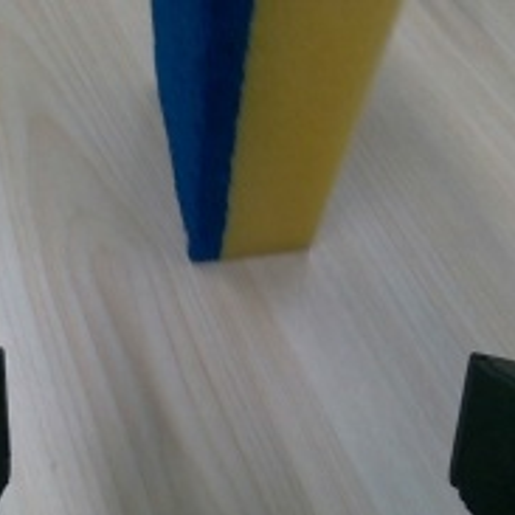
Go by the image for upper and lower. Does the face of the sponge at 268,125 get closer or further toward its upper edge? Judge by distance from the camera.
closer
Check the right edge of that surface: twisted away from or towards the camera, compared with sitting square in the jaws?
away from the camera
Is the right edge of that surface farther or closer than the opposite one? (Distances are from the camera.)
farther
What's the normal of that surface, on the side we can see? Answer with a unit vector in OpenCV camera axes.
x=0.20, y=0.86, z=-0.47
